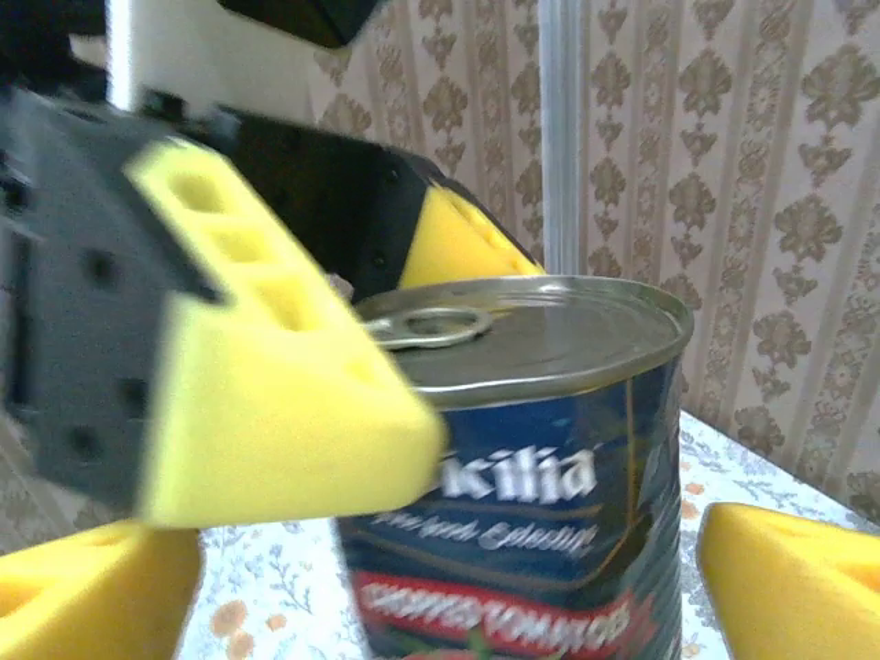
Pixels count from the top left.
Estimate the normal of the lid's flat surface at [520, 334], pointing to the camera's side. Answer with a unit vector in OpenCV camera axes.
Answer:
(-0.10, -0.95, -0.29)
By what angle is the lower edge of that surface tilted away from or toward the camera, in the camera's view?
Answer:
Toward by 72°
